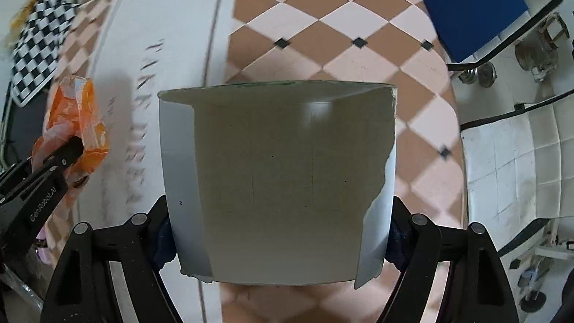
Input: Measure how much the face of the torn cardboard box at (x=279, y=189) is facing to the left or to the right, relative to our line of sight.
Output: 2 deg left
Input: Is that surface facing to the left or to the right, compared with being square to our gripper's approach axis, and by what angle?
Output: 2 deg left
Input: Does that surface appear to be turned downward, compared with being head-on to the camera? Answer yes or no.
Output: yes
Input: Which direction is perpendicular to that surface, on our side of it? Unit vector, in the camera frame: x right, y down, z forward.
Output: (0.01, 0.19, -0.98)
